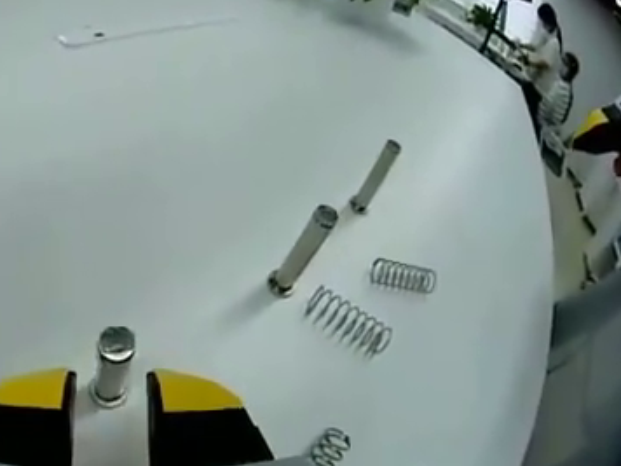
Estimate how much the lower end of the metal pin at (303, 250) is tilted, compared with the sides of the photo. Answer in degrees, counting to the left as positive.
34

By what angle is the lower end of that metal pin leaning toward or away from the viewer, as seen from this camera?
46 deg away

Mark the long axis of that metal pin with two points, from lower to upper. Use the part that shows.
(273, 293) and (331, 207)

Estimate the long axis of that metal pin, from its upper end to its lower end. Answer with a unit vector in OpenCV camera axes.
[-0.41, 0.62, 0.67]

